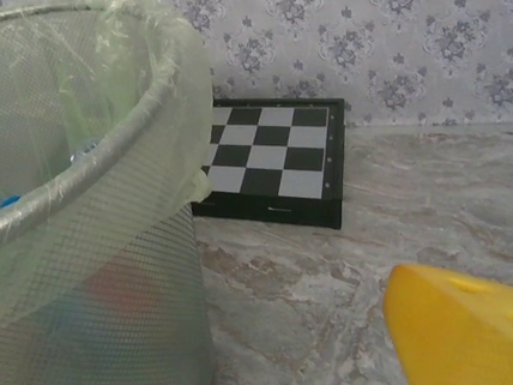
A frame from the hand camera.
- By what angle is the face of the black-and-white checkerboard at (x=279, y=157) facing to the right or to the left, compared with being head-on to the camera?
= 5° left
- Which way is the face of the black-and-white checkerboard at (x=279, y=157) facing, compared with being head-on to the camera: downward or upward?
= Up
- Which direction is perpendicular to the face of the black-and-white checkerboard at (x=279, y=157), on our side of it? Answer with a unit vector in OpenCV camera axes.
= (-0.08, -0.72, -0.69)
